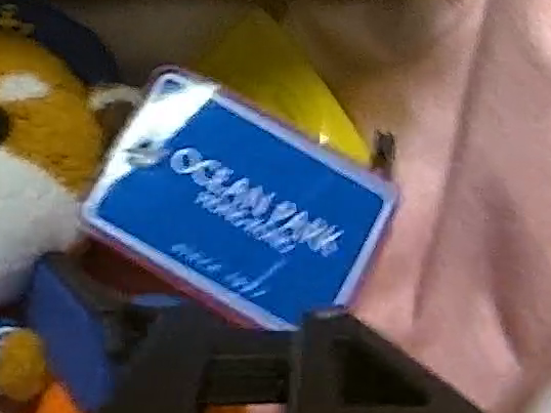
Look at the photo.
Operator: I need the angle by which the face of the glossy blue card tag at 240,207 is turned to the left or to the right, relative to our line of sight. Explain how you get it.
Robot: Normal (right, down, forward): [0.15, -0.24, -0.96]
Result: To the right by 6 deg
